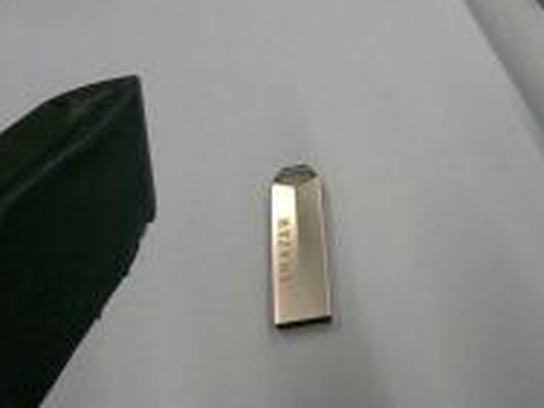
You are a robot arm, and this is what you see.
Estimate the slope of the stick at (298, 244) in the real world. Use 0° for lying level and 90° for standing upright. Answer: 4 degrees
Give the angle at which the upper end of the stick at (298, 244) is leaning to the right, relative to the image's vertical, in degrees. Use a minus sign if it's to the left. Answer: -2
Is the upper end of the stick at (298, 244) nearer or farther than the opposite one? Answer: farther
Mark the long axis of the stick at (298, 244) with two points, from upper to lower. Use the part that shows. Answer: (295, 167) and (301, 326)
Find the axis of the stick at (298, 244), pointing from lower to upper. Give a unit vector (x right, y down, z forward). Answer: x=-0.03, y=-0.91, z=0.42
